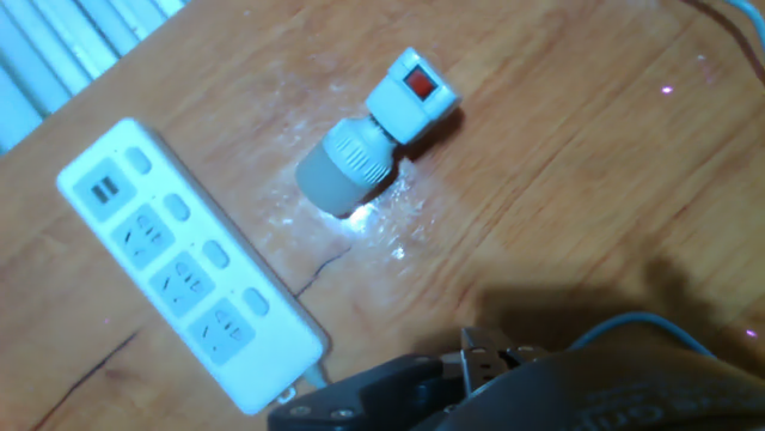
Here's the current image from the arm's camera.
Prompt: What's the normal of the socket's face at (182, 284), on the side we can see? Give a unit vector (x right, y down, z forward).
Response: x=-0.03, y=-0.06, z=-1.00

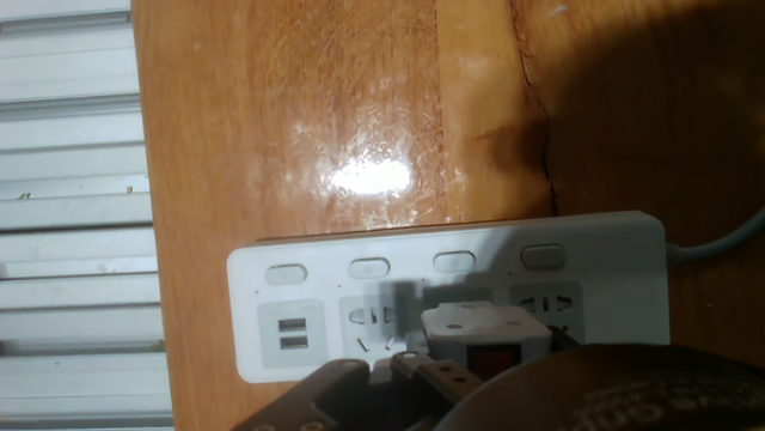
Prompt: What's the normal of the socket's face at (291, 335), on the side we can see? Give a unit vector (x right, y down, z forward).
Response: x=-0.09, y=0.08, z=-0.99

